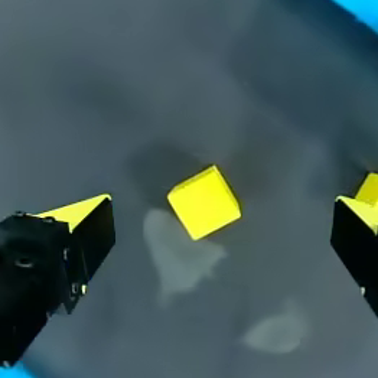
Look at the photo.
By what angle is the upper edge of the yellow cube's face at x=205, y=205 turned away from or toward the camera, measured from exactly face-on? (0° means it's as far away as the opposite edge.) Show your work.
Normal (right, down, forward): (-0.08, 0.16, -0.98)
Result: toward by 13 deg
